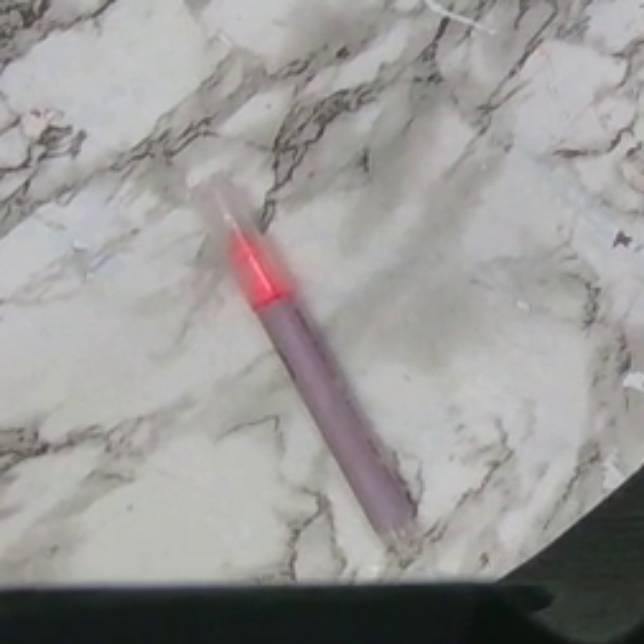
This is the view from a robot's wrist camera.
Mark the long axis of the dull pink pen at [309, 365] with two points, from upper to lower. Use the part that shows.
[210, 184] and [404, 537]

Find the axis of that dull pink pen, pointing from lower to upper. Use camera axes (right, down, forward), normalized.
x=-0.44, y=-0.87, z=0.23

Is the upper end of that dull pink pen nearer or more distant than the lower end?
More distant.

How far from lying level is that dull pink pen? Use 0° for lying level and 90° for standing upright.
2°.

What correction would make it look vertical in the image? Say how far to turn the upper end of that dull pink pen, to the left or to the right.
Turn it to the right by 29°.

